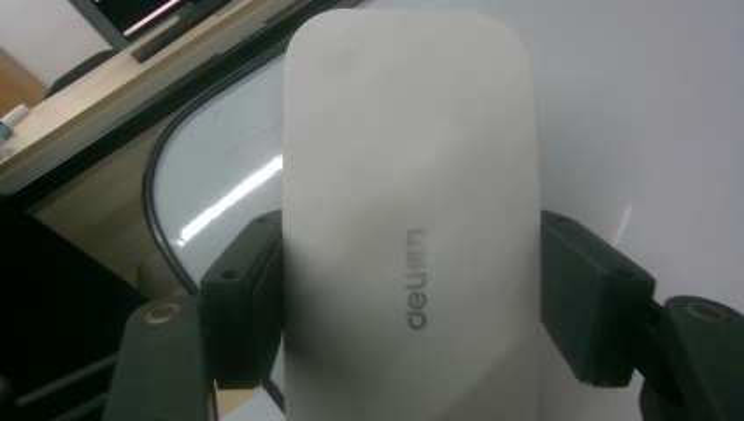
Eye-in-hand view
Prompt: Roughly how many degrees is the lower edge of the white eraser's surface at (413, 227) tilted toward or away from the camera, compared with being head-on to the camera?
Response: 3 degrees toward the camera

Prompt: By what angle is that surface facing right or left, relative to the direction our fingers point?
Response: 3 degrees right

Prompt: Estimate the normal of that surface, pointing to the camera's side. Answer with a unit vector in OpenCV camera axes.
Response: [0.04, -0.10, -0.99]

